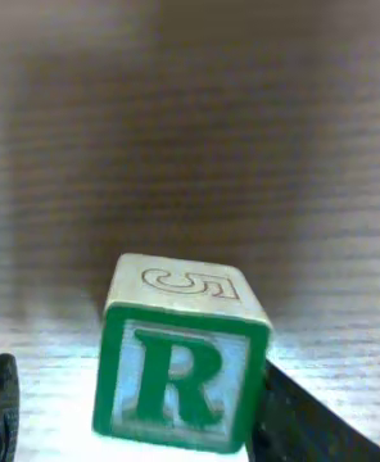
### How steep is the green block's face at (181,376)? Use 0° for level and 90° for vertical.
6°

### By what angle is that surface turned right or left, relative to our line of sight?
Right by 5°

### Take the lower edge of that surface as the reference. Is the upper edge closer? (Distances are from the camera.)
Yes

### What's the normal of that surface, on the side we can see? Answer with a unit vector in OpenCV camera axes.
x=0.11, y=0.15, z=-0.98

